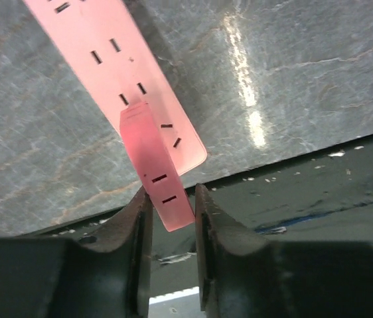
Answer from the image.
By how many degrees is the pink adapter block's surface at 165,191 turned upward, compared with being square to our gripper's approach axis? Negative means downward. 27
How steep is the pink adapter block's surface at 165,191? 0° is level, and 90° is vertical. 9 deg
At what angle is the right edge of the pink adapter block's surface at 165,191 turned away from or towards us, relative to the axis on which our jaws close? away from us by 9 deg
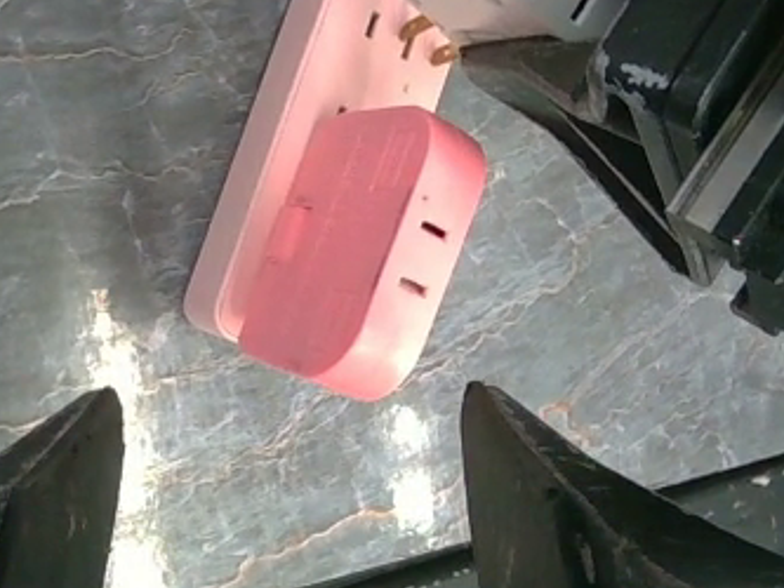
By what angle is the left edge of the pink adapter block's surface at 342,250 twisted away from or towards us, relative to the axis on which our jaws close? away from us by 53 deg
